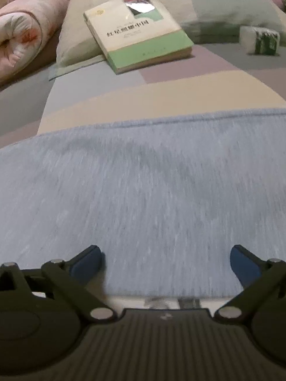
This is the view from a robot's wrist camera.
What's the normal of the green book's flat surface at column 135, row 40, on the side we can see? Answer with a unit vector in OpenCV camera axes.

(-0.06, -0.07, -1.00)

